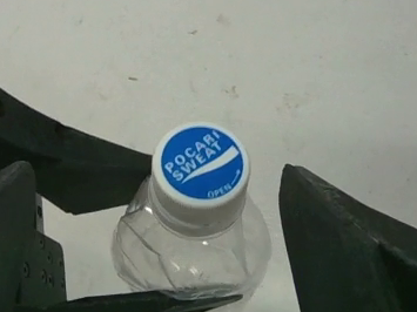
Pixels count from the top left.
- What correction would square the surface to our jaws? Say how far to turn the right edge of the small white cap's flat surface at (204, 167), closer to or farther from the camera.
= 0 degrees
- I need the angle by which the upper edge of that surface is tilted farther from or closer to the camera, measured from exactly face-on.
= 25 degrees farther
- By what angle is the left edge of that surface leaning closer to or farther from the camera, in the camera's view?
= 5 degrees closer
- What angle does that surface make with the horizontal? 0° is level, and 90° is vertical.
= 20 degrees
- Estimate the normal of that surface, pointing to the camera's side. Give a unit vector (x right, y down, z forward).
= (0.08, -0.44, -0.89)
